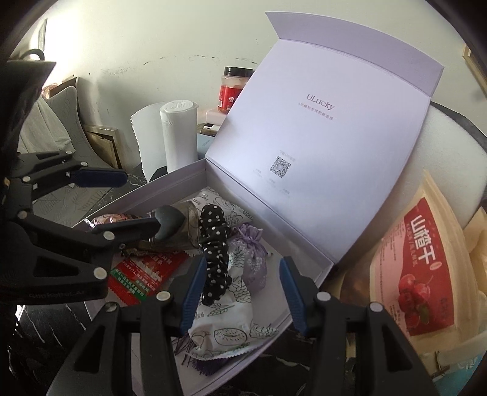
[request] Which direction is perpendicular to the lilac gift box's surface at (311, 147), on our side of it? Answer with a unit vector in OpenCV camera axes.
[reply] x=-0.55, y=-0.02, z=-0.84
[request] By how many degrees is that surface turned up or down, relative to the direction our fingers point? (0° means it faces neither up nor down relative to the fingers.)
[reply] 12° up
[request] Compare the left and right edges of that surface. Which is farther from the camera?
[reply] left
